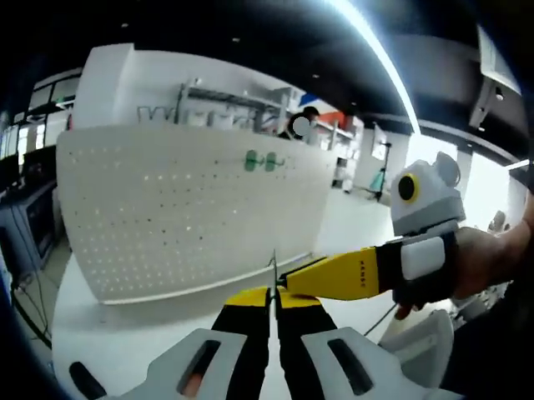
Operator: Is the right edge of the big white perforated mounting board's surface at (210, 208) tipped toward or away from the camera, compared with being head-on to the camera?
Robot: Away.
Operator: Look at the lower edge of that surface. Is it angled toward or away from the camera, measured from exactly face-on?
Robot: Away.
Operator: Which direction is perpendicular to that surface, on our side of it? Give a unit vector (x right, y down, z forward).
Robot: [0.59, 0.32, -0.74]
